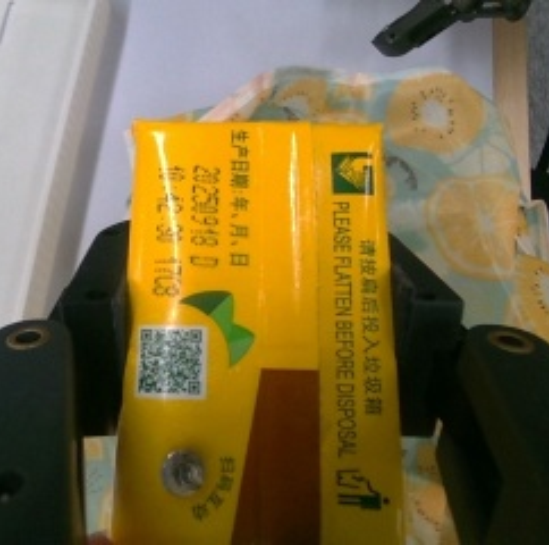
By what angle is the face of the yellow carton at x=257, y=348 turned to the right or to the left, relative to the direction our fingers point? To the right by 1 degree
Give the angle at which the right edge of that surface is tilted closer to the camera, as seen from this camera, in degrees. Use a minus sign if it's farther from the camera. -7
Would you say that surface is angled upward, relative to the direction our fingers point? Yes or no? Yes
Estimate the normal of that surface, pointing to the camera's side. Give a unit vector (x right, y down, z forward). x=0.15, y=-0.22, z=-0.96
